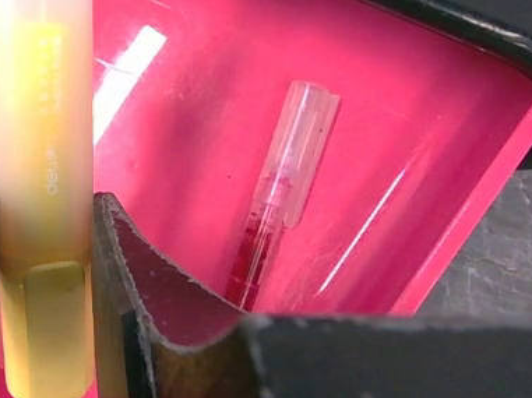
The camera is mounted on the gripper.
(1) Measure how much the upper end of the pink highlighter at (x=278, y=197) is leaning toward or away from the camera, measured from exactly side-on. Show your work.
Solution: Ends: upper (x=320, y=85); lower (x=236, y=306)
Axis, lower to upper (right, down, forward): x=0.35, y=-0.94, z=-0.01
Result: 0°
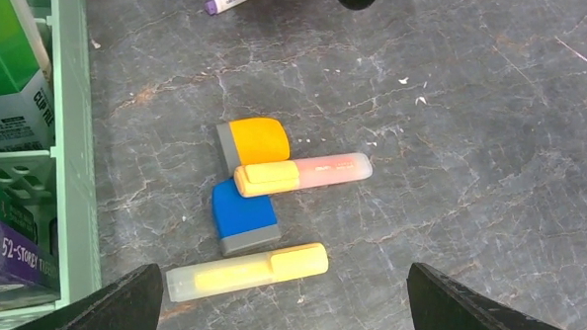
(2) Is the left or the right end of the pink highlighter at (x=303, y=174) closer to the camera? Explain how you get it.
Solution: Ends: right (x=371, y=164); left (x=235, y=183)
Axis, left to right (right, down, forward): x=0.83, y=-0.10, z=0.54
Result: left
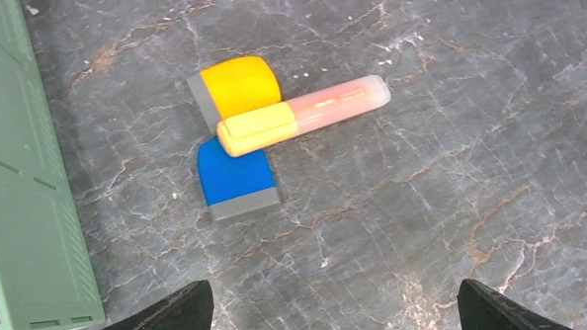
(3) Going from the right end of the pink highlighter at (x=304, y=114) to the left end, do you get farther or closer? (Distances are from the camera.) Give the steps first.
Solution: Ends: left (x=220, y=142); right (x=388, y=87)
Axis, right to left (right, down, forward): x=-0.87, y=0.34, z=-0.36
Result: closer
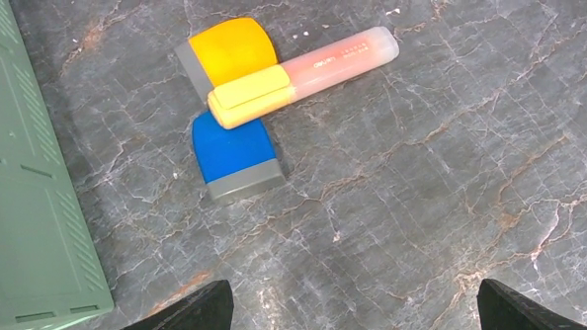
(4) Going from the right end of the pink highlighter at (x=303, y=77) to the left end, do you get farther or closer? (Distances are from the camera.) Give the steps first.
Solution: Ends: left (x=213, y=115); right (x=395, y=38)
Axis, right to left (right, down, forward): x=-0.87, y=0.43, z=-0.24
Result: closer
